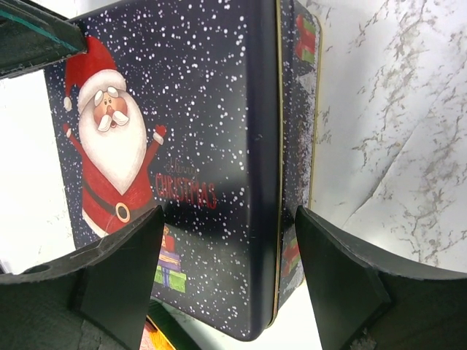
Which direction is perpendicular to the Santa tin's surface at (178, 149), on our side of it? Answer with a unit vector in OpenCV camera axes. (-0.53, 0.21, -0.82)
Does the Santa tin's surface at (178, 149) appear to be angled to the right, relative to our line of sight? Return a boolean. false
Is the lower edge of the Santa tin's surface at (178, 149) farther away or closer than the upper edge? farther away
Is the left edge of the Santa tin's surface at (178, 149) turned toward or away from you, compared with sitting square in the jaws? away
